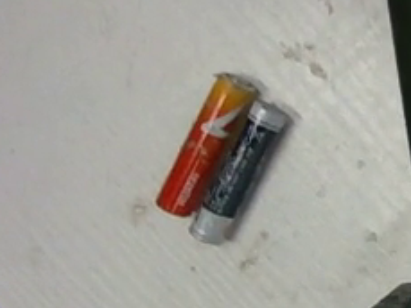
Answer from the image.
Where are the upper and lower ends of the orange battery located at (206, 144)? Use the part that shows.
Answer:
(241, 77) and (171, 213)
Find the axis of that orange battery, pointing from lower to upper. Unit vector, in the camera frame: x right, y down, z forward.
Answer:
x=0.42, y=-0.86, z=-0.28
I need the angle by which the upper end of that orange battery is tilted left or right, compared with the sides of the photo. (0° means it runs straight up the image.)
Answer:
right by 27°
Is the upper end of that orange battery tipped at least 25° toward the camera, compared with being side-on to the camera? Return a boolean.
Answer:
false
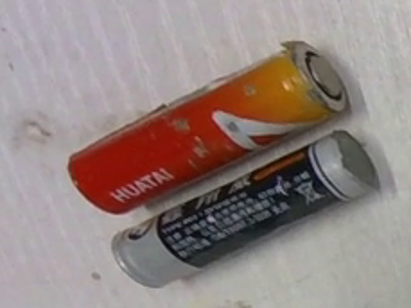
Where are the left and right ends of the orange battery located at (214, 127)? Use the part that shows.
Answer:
(80, 191) and (334, 69)
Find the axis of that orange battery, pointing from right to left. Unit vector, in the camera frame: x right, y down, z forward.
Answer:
x=-0.73, y=0.45, z=0.52
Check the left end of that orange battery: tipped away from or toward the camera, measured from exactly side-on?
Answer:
away
